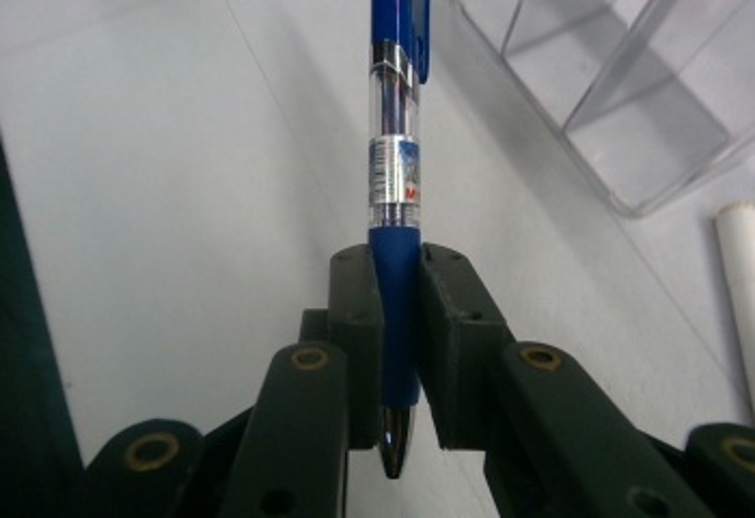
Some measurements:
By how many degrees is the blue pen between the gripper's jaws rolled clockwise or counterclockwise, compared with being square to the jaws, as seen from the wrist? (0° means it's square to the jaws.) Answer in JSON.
{"direction": "counterclockwise", "degrees": 1}
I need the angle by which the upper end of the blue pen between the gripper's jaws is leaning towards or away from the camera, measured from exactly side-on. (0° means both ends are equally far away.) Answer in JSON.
{"direction": "towards", "degrees": 1}
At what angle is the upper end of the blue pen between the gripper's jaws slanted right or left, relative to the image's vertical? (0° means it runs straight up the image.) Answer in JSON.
{"direction": "left", "degrees": 1}
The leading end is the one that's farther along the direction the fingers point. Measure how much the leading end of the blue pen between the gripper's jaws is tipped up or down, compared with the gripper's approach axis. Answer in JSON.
{"direction": "up", "degrees": 75}
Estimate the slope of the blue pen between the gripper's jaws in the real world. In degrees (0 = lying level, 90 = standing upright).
21°
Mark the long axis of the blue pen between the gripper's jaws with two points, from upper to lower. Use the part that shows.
[393, 0] and [399, 478]
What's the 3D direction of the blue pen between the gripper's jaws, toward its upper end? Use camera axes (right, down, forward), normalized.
x=-0.01, y=-1.00, z=-0.05
